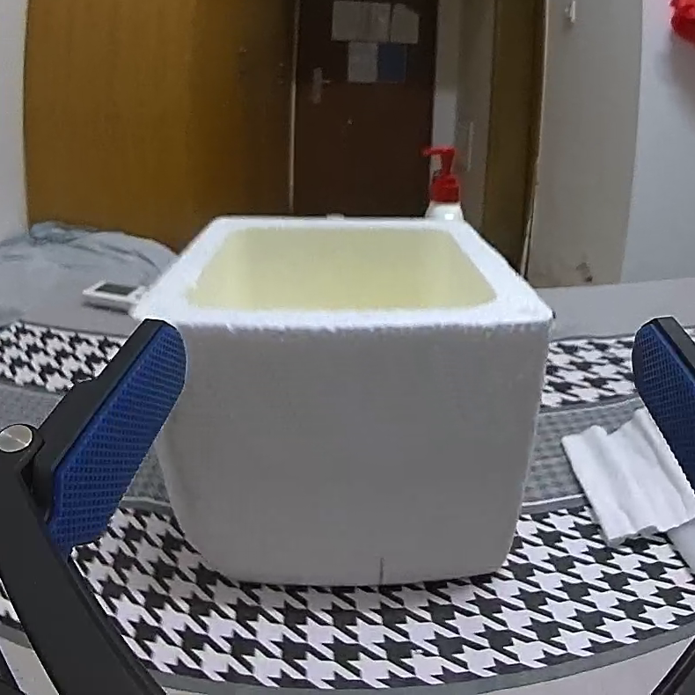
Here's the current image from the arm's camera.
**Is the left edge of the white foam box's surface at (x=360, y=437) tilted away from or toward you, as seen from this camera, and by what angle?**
toward me by 3°

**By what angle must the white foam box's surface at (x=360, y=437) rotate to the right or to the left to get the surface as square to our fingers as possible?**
turn it to the left by 7°

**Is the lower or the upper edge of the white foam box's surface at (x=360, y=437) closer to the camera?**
the upper edge

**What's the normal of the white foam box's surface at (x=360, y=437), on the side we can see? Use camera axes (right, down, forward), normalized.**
[0.02, 0.45, -0.89]

